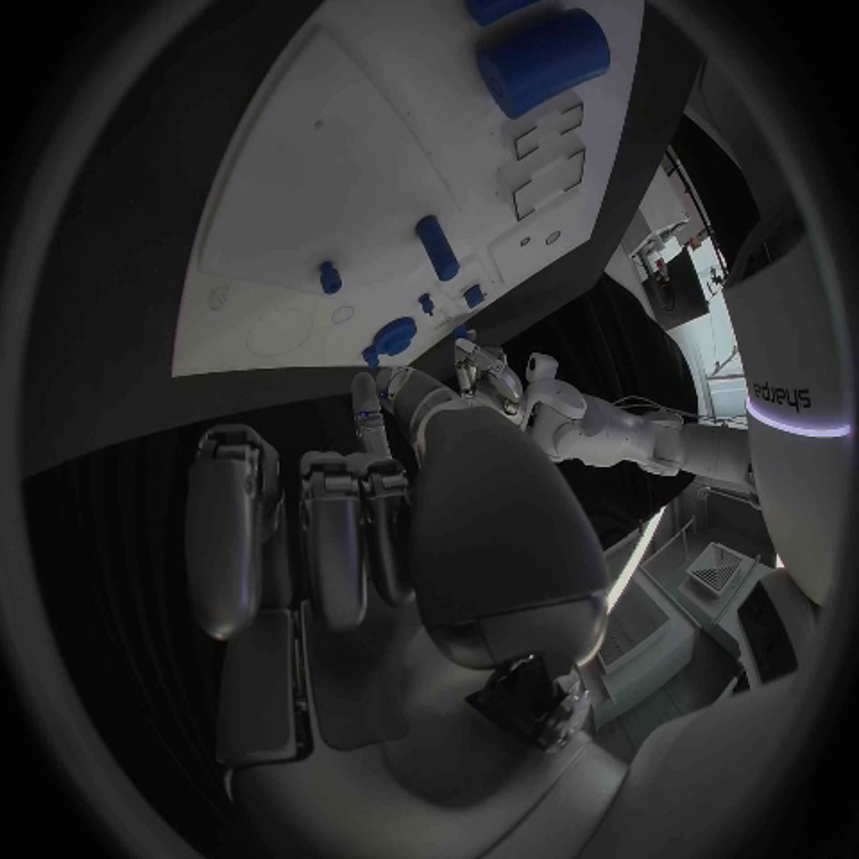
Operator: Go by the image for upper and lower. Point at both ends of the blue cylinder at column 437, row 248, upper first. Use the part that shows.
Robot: column 422, row 219 and column 452, row 277
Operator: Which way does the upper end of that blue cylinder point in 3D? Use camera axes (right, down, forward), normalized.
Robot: (-0.44, -0.90, -0.01)
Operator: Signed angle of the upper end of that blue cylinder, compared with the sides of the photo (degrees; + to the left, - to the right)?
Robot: 27
